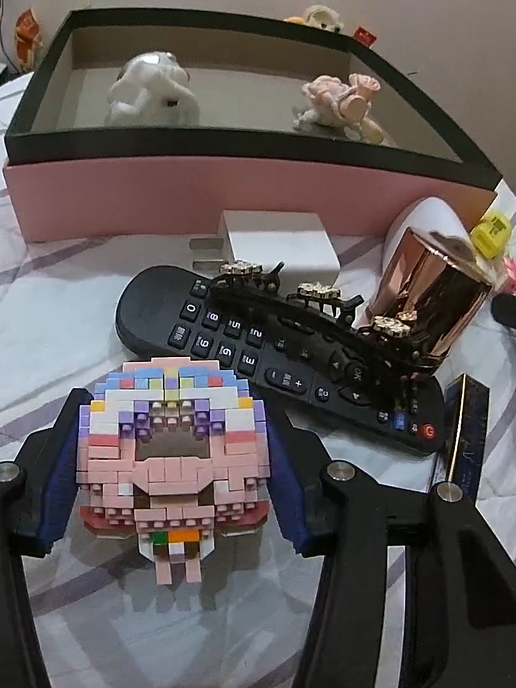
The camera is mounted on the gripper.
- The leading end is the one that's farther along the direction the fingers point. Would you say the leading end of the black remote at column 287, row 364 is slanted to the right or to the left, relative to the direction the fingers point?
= To the left
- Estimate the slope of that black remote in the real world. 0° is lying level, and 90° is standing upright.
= 3 degrees
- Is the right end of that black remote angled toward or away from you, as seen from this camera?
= Away from me
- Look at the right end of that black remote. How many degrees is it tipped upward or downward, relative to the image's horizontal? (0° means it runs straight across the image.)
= 24 degrees downward
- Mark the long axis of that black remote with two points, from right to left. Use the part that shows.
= column 448, row 436 and column 124, row 289
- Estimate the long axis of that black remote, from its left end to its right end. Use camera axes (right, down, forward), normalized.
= x=0.90, y=0.41, z=0.11
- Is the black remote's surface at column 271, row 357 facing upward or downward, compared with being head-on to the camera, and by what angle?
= 28 degrees upward
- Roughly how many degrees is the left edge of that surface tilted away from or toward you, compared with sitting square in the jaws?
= 6 degrees toward me
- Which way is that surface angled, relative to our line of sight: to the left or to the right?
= To the right
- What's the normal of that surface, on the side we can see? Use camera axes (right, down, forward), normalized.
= x=0.31, y=-0.48, z=-0.82
